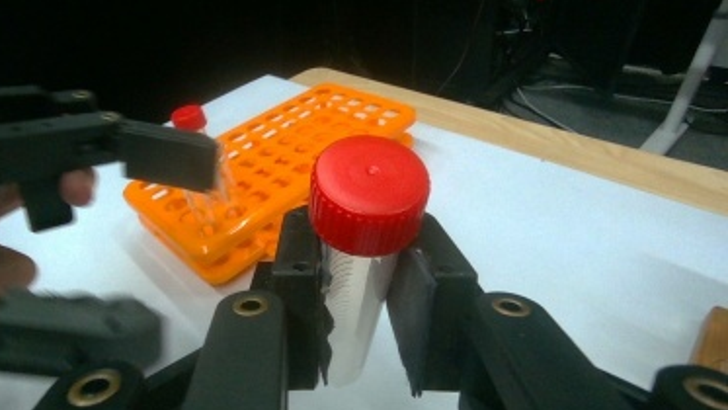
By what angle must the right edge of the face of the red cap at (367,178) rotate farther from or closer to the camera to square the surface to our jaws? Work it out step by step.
Normal (right, down, forward): x=0.14, y=-0.64, z=-0.76
Line between the fingertips: x=0.99, y=0.01, z=0.12
Result: turn it closer to the camera by 2 degrees
